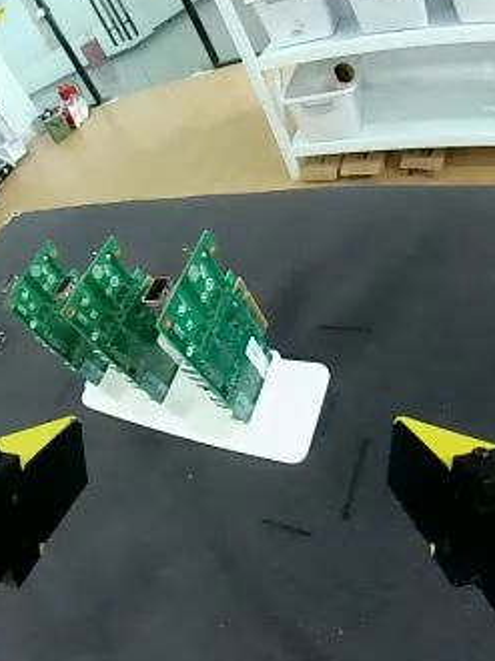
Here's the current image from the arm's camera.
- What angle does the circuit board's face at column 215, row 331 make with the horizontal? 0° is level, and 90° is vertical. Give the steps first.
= Normal (right, down, forward): (0.84, 0.17, -0.51)
Up: (-0.37, -0.56, -0.74)
Result: 89°
